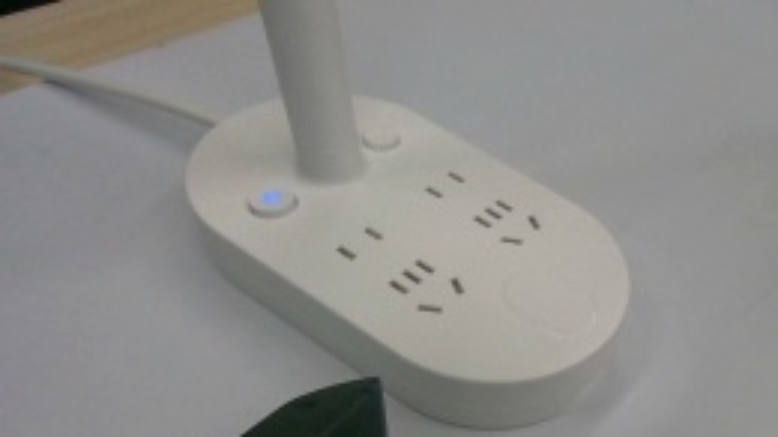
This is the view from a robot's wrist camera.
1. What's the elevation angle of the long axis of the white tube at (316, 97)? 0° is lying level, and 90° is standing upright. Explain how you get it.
Ends: lower (332, 184); upper (299, 1)
Axis, upper to lower (right, down, forward): [0.05, 0.75, 0.66]
Up: [-0.07, -0.73, -0.68]
Result: 88 degrees
